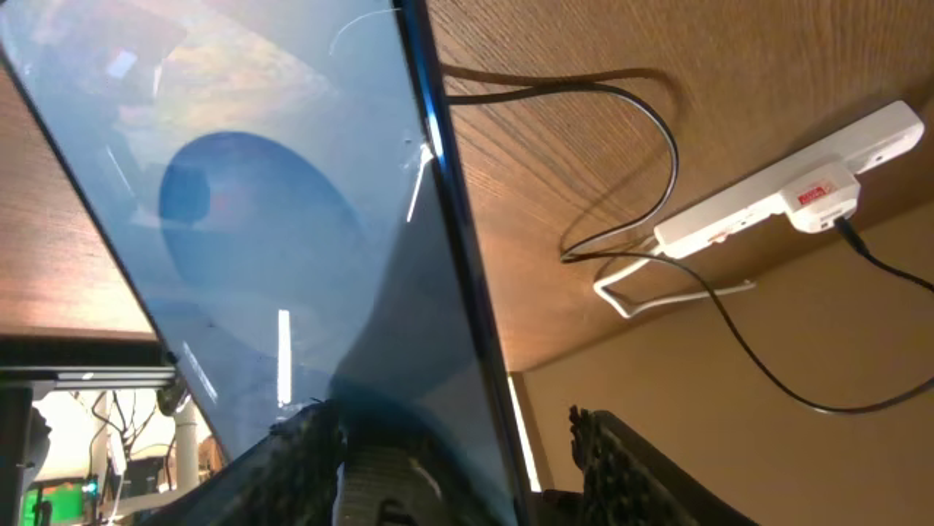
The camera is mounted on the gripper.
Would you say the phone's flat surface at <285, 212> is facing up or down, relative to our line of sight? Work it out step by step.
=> Normal (right, down, forward): x=-0.30, y=0.46, z=-0.83
Result: Down
